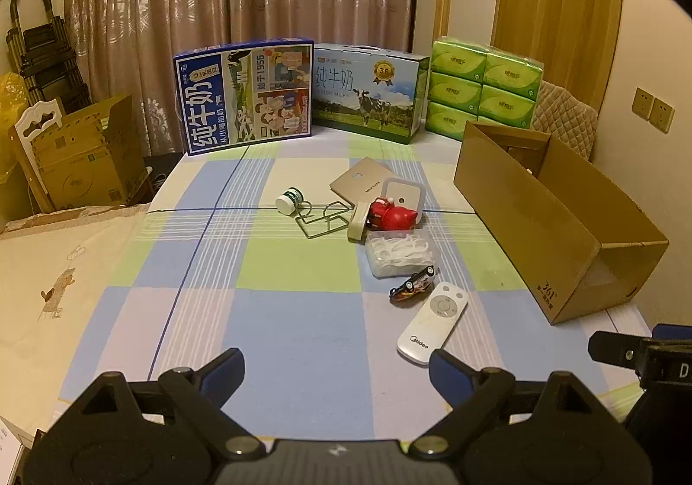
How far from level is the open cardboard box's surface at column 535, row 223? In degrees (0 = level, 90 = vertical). 87°
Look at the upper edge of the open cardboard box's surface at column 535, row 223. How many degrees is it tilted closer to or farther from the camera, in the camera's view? closer to the camera by 5°
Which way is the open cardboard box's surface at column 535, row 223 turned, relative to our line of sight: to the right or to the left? to the left
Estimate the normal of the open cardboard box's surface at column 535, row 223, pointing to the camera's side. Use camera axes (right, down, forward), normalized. [-0.99, 0.11, -0.13]
